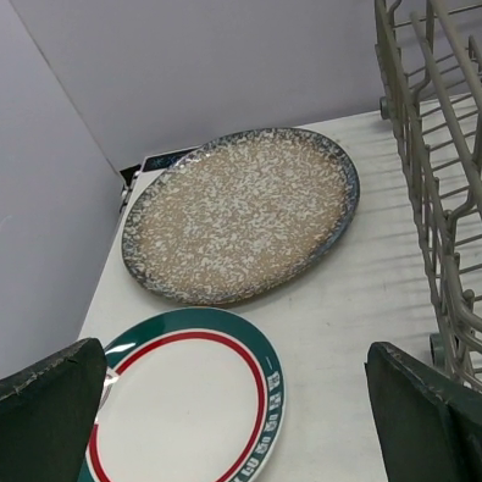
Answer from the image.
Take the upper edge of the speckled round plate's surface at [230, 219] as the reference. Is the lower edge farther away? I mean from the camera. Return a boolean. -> false
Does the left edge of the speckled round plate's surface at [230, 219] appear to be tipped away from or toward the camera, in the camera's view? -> away from the camera
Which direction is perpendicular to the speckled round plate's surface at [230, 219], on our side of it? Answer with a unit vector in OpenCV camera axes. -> x=-0.30, y=-0.68, z=-0.67
